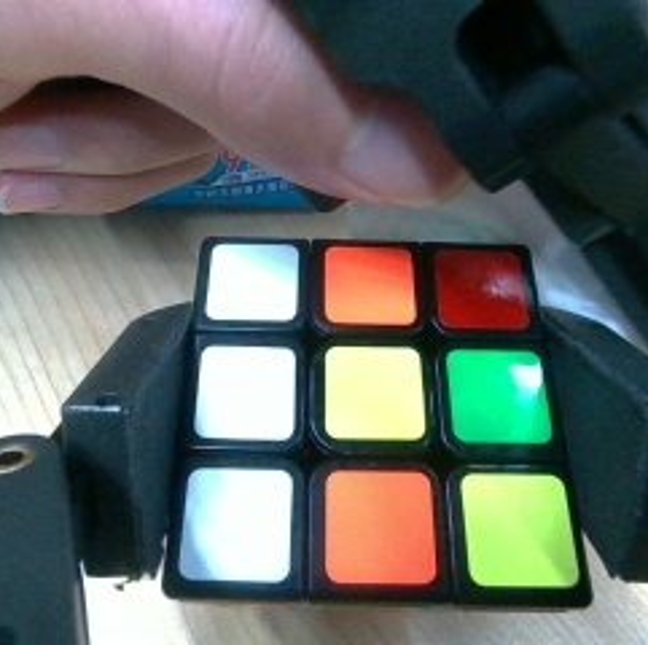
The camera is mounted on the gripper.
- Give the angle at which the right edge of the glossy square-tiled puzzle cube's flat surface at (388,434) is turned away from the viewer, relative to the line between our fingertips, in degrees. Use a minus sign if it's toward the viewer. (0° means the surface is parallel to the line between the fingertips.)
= 0
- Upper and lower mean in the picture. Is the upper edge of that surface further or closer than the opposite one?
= further
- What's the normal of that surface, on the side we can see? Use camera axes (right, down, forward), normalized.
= (0.03, -0.45, -0.89)
